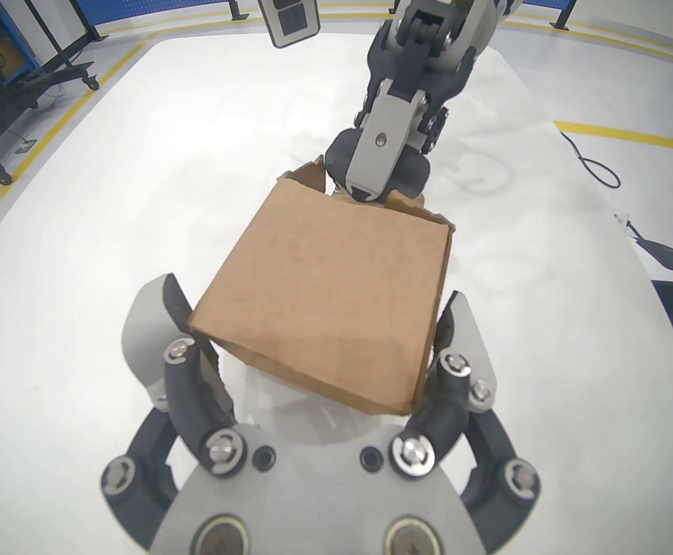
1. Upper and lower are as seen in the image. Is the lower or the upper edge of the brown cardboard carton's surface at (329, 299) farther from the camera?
Upper.
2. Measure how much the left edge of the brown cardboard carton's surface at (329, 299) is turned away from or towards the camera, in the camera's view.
0 degrees.
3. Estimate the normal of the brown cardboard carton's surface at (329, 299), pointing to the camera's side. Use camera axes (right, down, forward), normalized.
(0.02, -0.49, -0.87)
